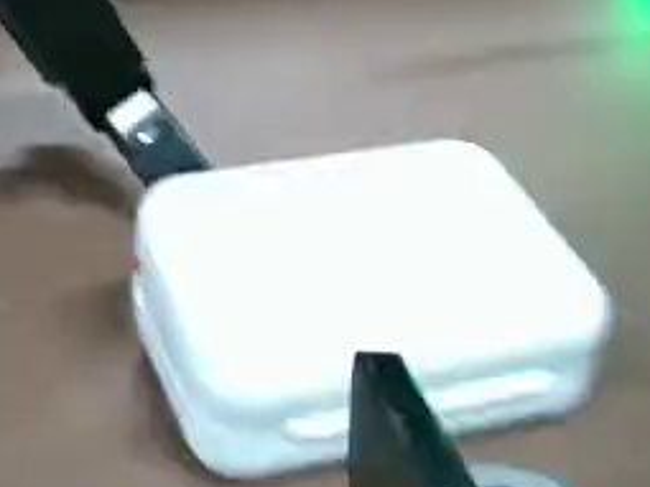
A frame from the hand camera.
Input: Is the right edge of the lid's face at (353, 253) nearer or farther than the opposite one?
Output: Farther.
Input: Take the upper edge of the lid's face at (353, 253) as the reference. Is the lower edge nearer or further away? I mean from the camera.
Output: Nearer.
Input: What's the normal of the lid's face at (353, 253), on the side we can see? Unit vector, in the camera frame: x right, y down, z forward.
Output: (0.15, -0.69, -0.71)
